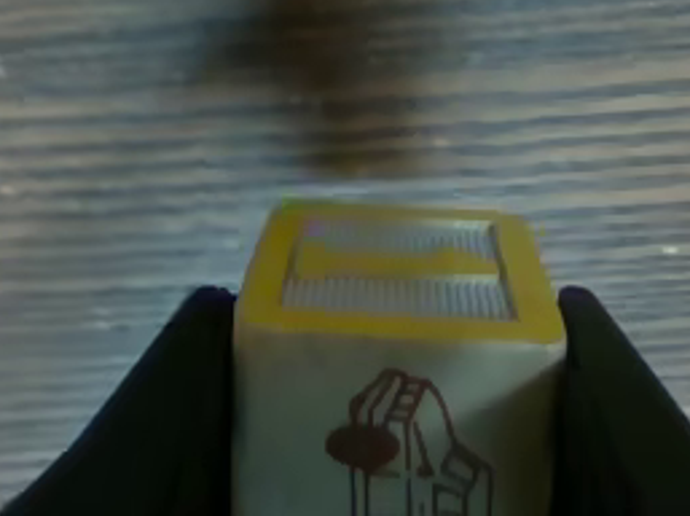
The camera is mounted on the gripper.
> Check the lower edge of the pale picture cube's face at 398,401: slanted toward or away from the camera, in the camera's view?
away from the camera
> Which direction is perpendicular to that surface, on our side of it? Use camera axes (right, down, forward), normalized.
x=-0.05, y=0.37, z=-0.93
